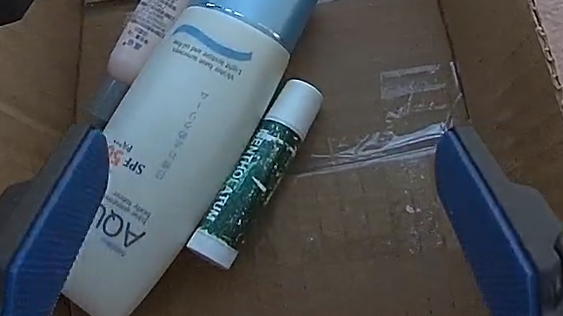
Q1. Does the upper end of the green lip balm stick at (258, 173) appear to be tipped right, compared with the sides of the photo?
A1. Yes.

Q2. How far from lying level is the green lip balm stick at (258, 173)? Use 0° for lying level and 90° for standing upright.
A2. 3 degrees.

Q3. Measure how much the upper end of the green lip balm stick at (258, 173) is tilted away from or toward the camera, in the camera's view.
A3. Away from the camera by 8 degrees.

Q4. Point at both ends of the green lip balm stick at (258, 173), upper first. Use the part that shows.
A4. (310, 84) and (204, 261)

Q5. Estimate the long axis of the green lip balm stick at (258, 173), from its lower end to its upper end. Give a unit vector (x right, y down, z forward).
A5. (0.49, -0.85, 0.19)

